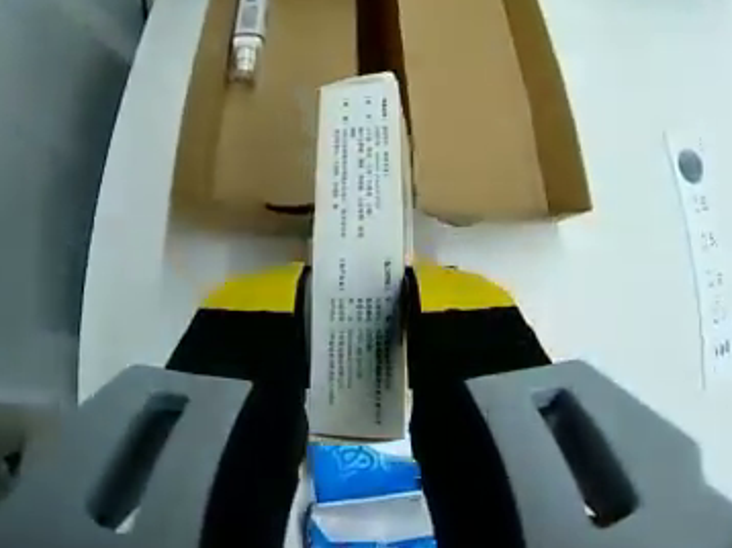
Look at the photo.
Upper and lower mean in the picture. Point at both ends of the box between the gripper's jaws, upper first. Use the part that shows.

(365, 74) and (354, 438)

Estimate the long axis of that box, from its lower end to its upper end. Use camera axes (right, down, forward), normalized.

x=0.02, y=-0.96, z=0.29

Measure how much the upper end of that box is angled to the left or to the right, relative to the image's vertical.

2 degrees right.

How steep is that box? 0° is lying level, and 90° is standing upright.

10 degrees.

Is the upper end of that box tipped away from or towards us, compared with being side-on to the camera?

Away.

